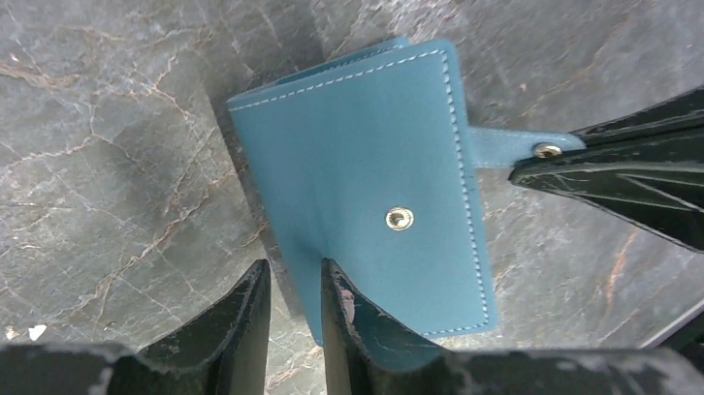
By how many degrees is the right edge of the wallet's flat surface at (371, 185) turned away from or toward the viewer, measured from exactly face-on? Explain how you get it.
Normal (right, down, forward): x=-0.07, y=0.33, z=-0.94
Result: 2 degrees toward
